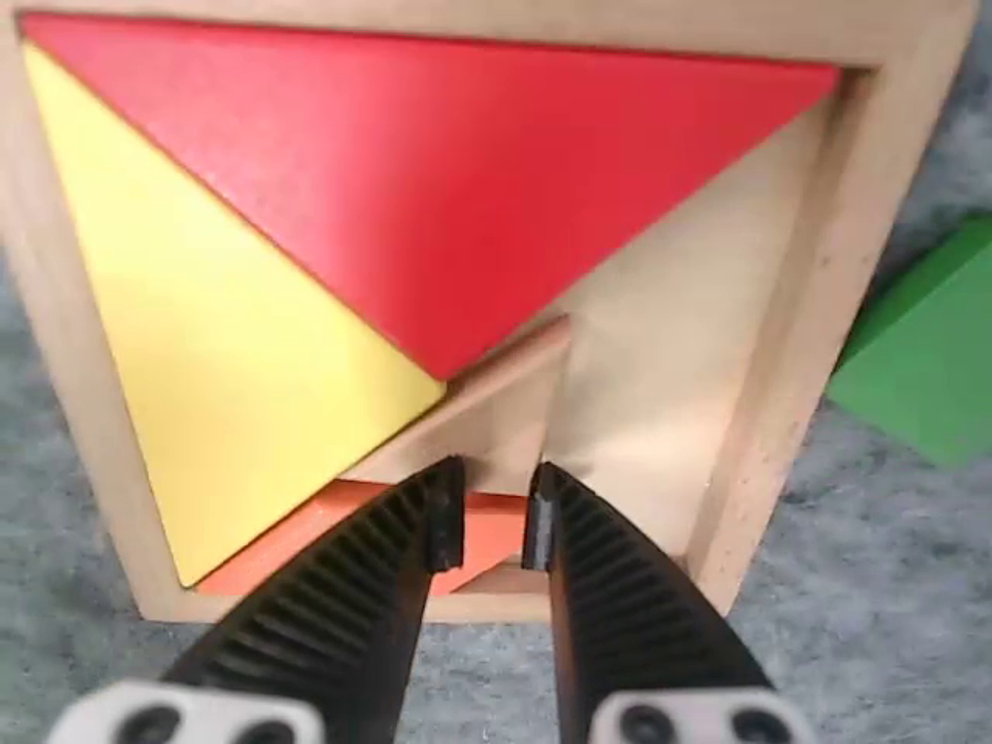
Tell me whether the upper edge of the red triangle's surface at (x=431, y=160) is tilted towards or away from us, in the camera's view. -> towards us
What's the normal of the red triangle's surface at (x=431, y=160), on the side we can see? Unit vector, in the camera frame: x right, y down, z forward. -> [0.05, 0.58, -0.81]
